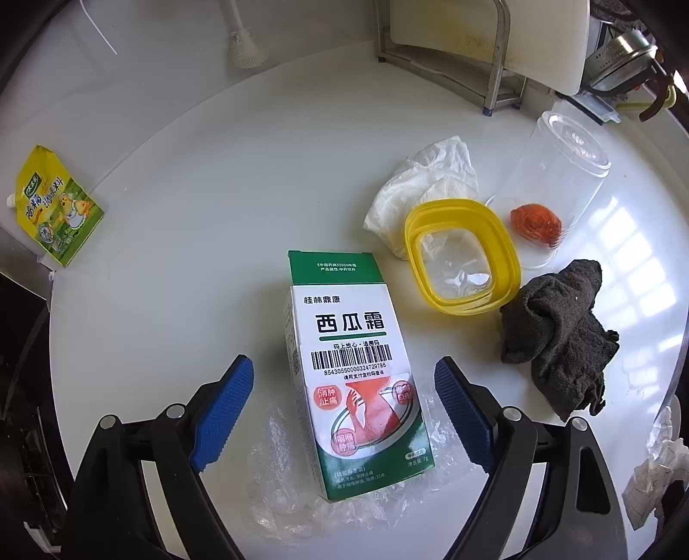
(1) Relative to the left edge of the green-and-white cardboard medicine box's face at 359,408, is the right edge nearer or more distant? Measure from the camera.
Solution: more distant
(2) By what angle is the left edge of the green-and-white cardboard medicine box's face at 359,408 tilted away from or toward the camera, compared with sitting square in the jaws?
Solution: toward the camera by 13°
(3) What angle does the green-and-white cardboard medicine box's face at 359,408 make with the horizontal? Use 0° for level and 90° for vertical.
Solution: 22°
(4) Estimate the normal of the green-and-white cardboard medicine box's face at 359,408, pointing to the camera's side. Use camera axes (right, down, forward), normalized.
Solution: (0.24, -0.51, -0.83)
